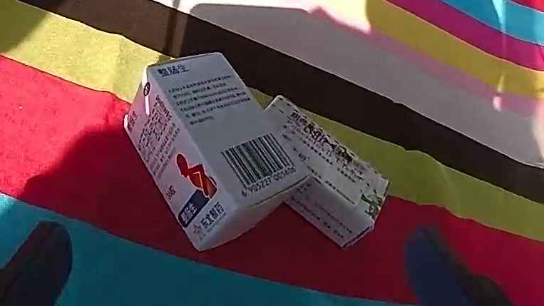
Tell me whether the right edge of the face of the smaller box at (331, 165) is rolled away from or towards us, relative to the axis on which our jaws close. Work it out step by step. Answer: Normal (right, down, forward): (0.44, -0.54, -0.72)
Line between the fingertips: (1.00, 0.00, 0.09)
Result: away from us
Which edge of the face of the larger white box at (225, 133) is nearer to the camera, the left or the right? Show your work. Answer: Normal (right, down, forward): (0.46, -0.53, -0.71)
Result: the left edge
